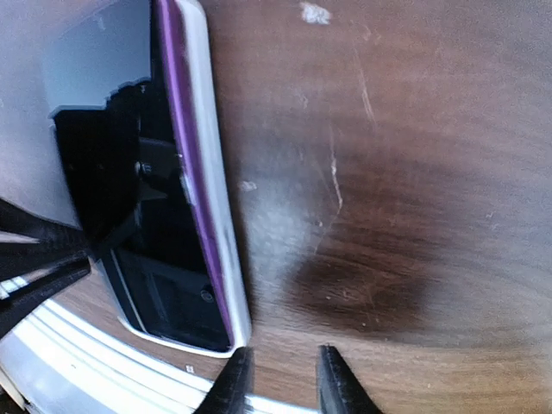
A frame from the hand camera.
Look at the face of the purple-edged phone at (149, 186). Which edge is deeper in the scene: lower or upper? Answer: The lower edge
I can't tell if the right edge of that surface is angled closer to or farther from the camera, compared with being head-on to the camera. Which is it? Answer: Closer to the camera
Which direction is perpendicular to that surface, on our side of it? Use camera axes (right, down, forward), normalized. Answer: x=-0.26, y=0.30, z=-0.92
